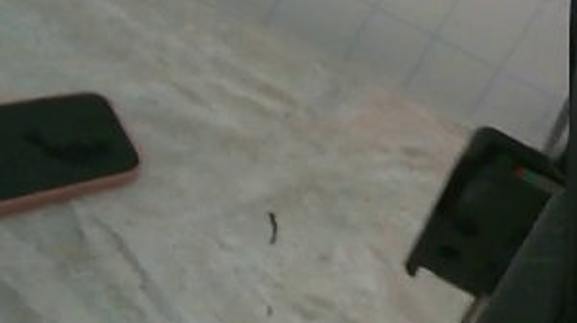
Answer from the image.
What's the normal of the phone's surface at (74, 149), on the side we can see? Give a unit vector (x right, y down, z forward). [0.32, -0.64, -0.70]
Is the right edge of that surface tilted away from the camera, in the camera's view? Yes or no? Yes
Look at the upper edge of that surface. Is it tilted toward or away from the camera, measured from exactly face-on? Away
